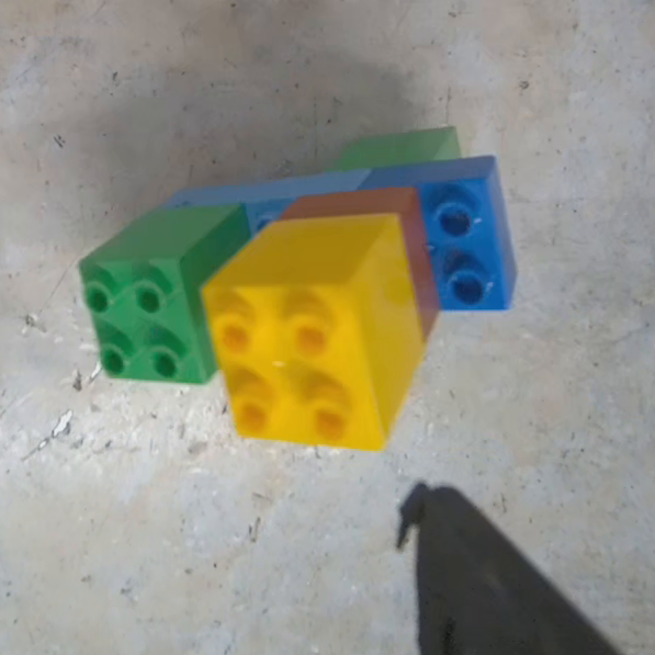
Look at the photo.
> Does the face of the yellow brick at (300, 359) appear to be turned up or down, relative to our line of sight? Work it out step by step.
Normal (right, down, forward): (-0.18, 0.47, -0.86)
Result: Down
